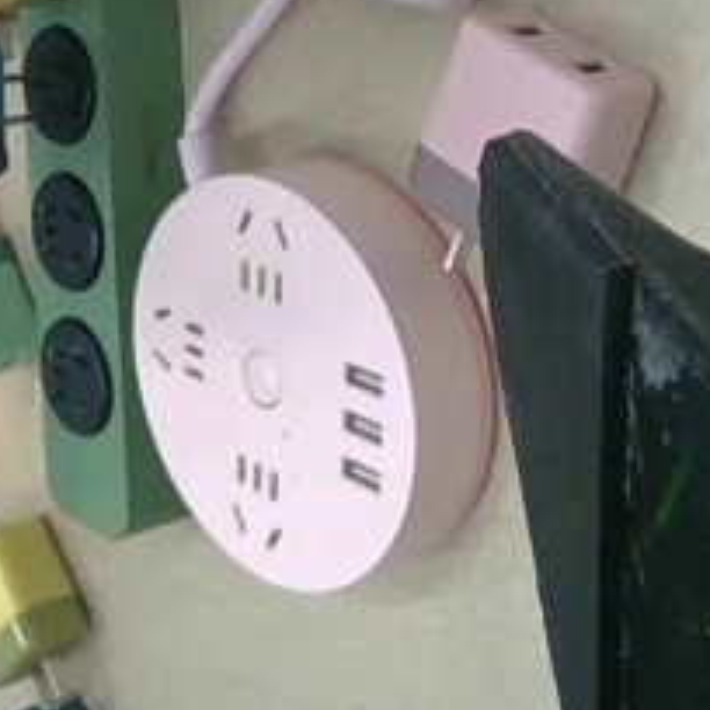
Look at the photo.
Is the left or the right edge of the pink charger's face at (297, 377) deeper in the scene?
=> left
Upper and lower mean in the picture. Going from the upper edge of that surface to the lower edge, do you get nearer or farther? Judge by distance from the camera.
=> farther
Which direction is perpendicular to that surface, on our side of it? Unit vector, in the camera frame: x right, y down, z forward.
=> [-0.70, 0.23, -0.68]
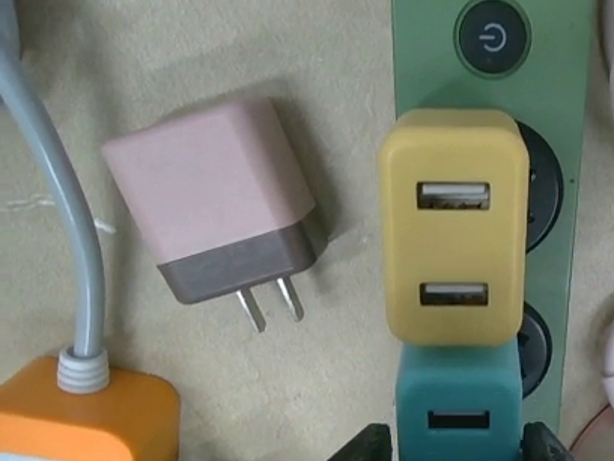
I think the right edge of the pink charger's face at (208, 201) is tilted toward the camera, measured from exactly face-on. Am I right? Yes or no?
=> yes
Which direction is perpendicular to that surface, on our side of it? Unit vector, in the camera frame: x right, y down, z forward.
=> [-0.23, 0.23, -0.95]
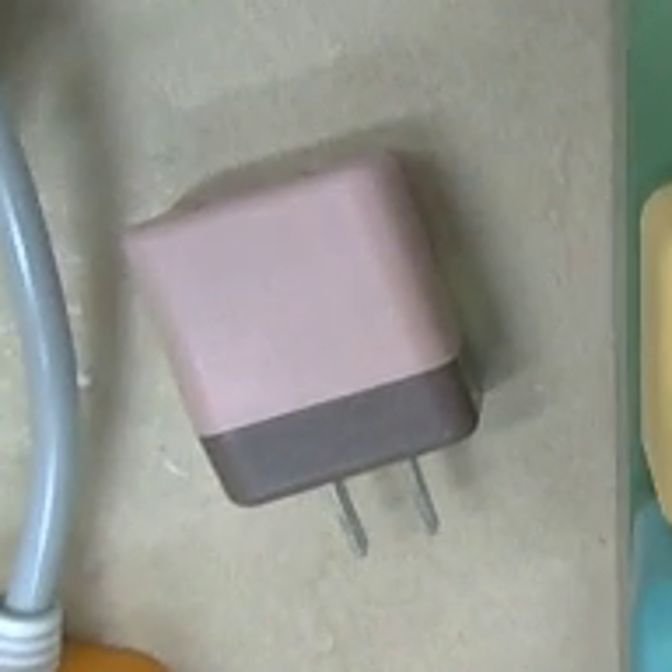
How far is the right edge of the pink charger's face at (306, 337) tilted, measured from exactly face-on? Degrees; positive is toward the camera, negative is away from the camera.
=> 9
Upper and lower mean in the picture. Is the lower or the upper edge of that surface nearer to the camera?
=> upper
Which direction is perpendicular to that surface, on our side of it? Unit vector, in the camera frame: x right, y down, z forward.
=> [-0.14, 0.18, -0.97]
